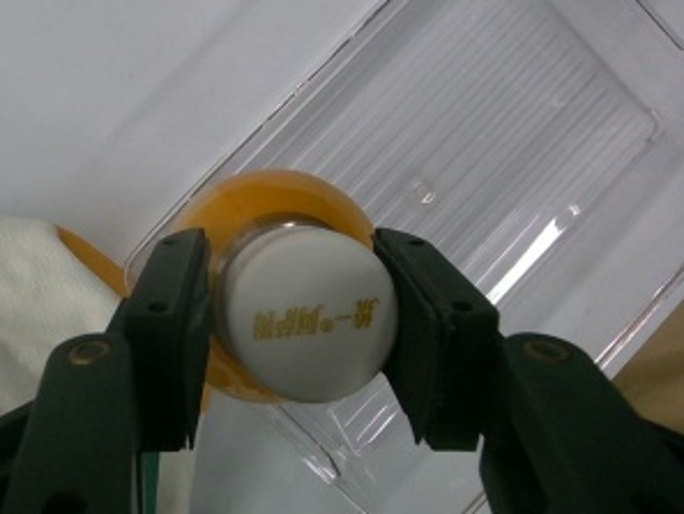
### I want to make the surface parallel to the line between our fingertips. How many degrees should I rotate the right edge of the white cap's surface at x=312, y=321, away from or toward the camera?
Turn it 4° toward the camera.

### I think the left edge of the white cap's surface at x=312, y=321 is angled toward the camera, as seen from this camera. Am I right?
Yes.

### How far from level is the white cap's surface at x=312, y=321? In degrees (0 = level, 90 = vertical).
2°.

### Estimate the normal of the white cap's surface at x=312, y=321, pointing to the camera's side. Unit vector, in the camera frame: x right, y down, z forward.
x=0.26, y=0.02, z=-0.96

